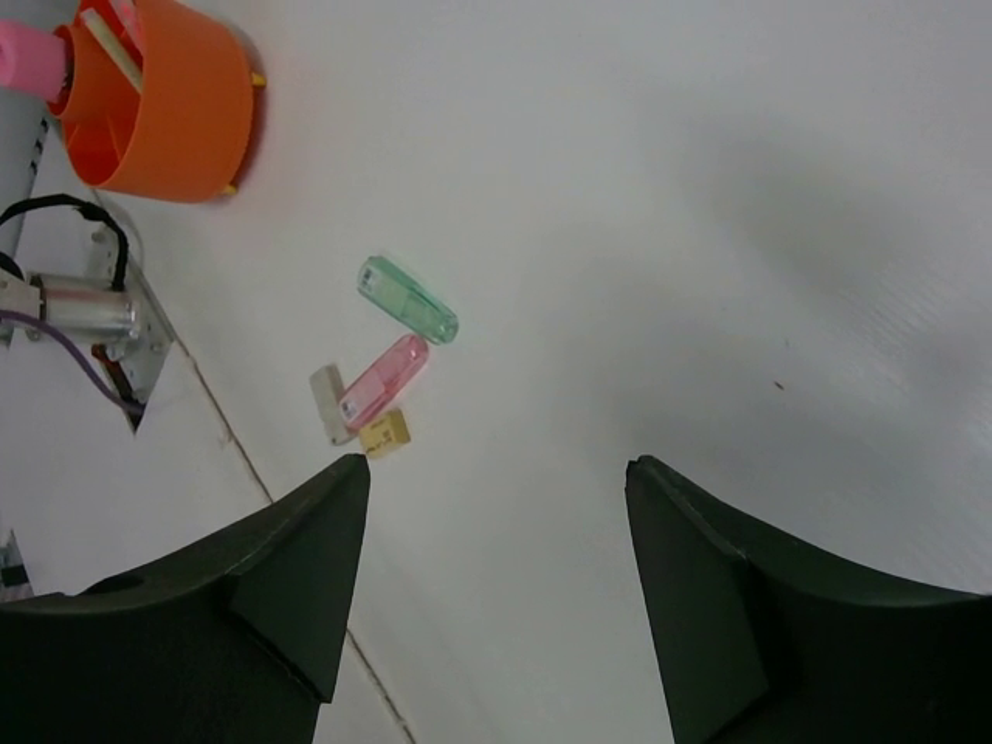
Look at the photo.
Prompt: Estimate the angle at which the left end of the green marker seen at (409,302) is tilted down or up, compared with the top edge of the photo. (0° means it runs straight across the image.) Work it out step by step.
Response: Ends: left (360,267); right (455,337)
Result: 37 deg up

